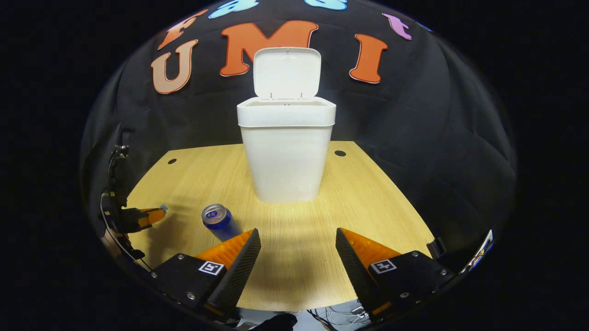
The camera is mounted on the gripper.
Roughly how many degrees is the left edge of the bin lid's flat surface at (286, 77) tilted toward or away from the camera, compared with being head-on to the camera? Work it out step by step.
Normal (right, down, forward): (0.08, 0.62, -0.78)
Result: 2 degrees toward the camera.
